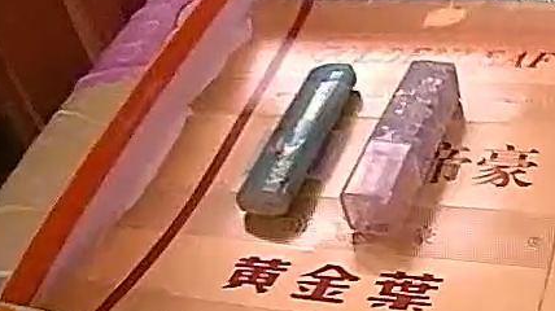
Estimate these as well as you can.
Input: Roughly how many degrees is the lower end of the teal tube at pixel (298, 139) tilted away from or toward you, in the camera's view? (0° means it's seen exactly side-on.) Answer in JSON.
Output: {"direction": "toward", "degrees": 40}
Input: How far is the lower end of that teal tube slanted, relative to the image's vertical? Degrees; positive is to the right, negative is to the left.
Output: -30
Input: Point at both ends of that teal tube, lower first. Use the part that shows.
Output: (254, 217) and (344, 62)
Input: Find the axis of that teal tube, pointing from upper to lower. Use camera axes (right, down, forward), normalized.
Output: [-0.40, 0.68, -0.61]
